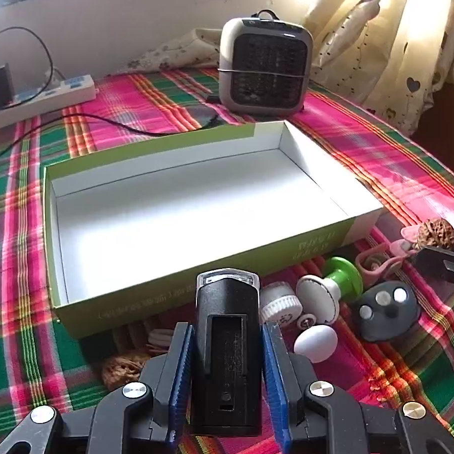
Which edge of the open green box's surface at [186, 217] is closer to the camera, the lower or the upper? The lower edge
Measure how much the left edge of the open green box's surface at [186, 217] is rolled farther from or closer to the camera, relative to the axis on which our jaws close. Closer to the camera by 5°
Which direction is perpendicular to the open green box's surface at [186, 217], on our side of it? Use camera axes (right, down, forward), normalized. [0.10, -0.70, -0.71]
